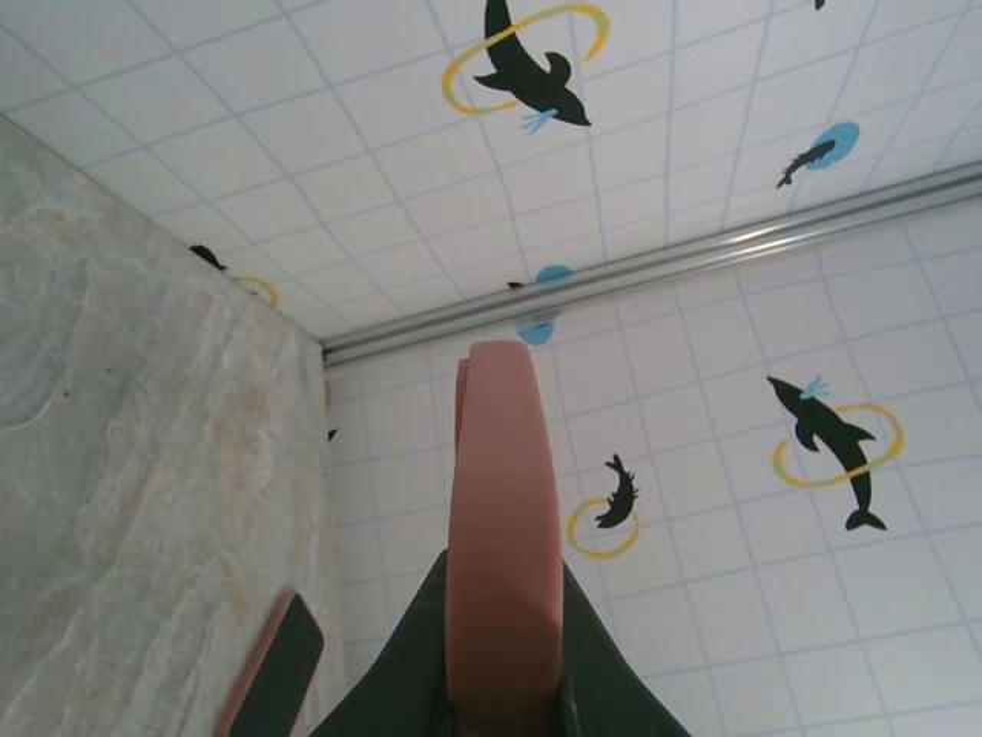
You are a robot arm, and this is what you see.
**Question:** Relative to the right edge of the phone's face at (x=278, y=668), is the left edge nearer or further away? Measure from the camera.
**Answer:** nearer

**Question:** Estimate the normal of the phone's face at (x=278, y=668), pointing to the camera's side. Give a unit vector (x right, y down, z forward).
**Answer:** (0.95, -0.24, -0.18)

